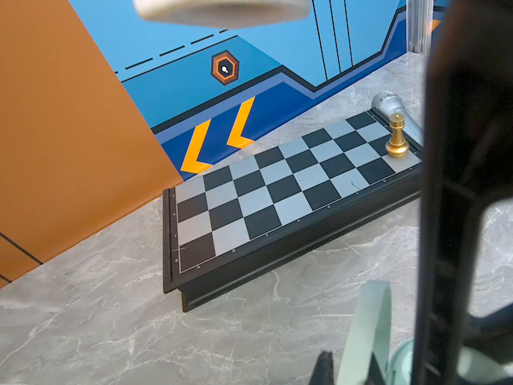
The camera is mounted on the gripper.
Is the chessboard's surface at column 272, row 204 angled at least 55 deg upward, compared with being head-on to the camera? no
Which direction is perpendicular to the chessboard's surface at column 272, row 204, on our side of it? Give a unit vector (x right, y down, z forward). [-0.33, -0.72, -0.61]
